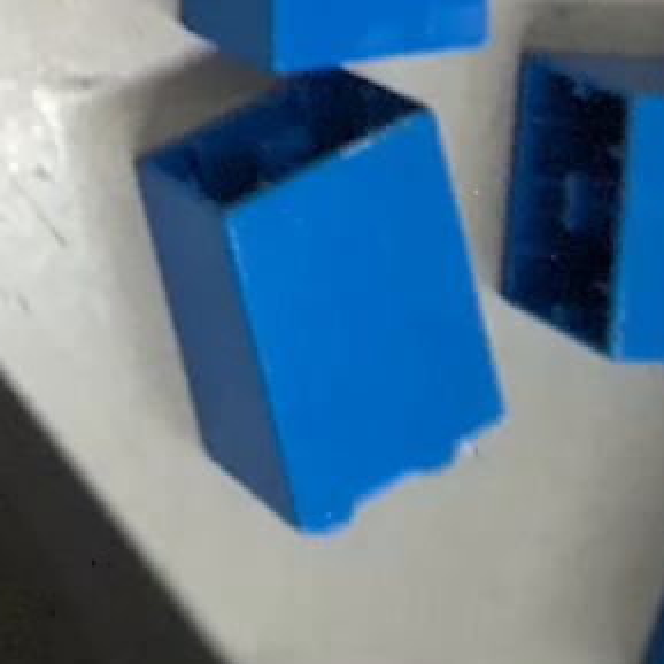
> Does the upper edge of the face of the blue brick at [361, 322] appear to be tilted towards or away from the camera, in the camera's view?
towards
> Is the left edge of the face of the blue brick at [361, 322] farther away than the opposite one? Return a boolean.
false
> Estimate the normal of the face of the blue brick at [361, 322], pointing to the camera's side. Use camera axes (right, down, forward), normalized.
(0.65, 0.36, -0.67)
